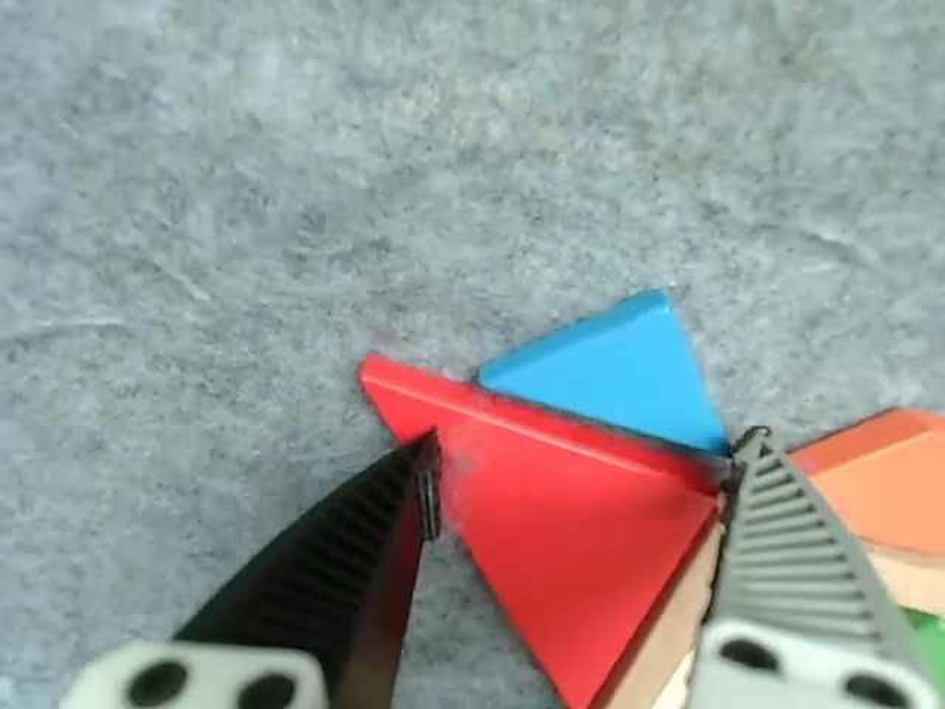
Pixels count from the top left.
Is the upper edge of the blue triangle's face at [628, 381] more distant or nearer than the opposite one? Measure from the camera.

nearer

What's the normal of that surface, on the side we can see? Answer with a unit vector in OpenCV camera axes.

x=-0.01, y=0.44, z=-0.90

